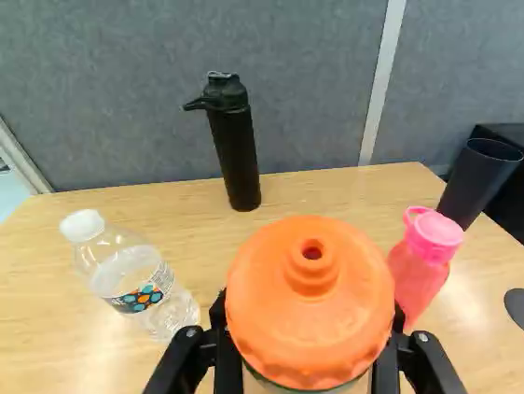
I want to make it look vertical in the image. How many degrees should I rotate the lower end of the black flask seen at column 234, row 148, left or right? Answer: turn it left by 12°
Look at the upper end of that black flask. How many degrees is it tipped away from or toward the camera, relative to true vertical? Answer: toward by 3°
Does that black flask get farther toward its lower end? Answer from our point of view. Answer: yes
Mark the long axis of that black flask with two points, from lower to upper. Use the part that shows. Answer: column 248, row 210 and column 217, row 71
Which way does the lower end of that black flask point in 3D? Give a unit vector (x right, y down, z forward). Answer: [0.11, 0.79, 0.60]
